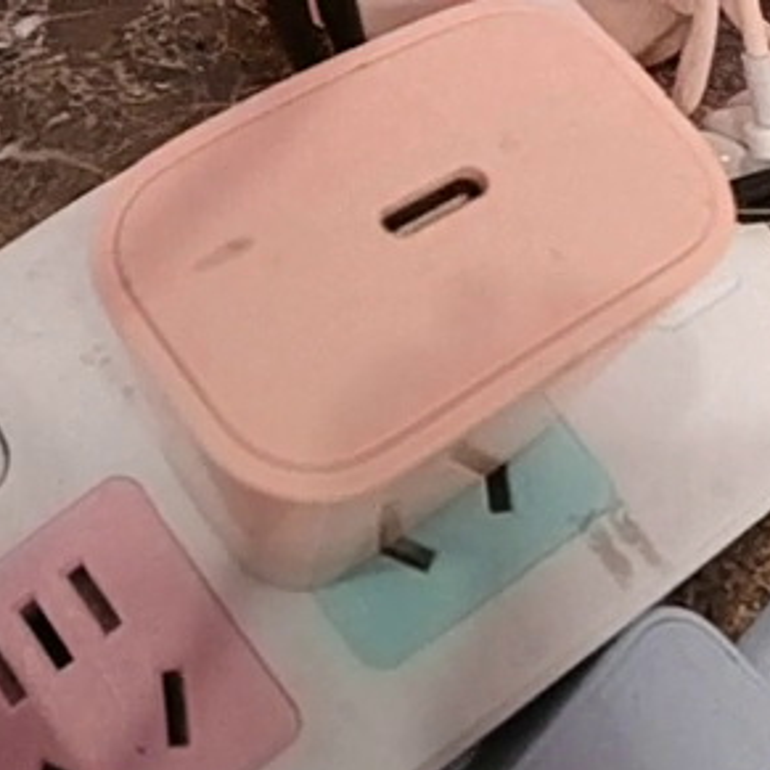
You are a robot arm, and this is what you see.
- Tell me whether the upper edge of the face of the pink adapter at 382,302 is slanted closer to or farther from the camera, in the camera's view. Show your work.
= Normal (right, down, forward): (0.12, -0.32, -0.94)
Result: farther from the camera
